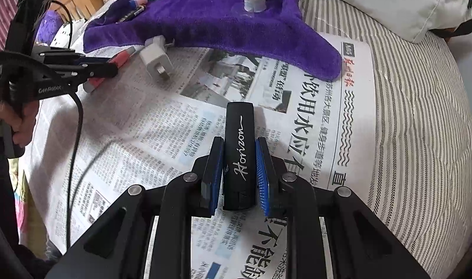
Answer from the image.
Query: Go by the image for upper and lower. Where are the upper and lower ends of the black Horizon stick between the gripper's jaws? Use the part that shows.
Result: (240, 101) and (239, 210)
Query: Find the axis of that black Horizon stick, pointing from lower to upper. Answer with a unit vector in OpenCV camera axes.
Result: (0.01, -0.95, 0.32)
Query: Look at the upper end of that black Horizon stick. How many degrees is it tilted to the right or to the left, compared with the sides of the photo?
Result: 0°.
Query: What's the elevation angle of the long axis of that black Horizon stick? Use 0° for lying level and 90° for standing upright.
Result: 2°.
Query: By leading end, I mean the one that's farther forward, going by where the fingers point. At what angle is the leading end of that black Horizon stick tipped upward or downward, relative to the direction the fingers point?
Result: 43° upward.
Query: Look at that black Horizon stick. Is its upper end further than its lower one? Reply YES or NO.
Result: YES
